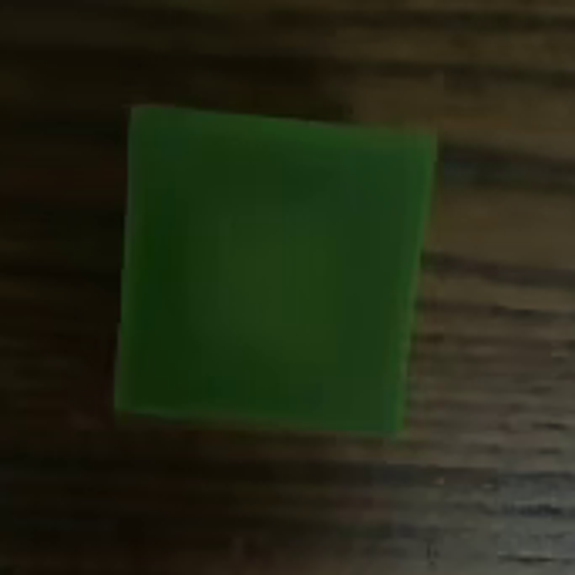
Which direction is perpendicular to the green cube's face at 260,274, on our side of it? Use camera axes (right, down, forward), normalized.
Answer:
[0.07, 0.01, -1.00]
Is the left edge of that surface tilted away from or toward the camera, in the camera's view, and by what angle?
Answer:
Toward the camera by 3 degrees
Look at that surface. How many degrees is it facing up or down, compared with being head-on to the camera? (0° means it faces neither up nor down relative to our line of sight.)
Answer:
0 degrees
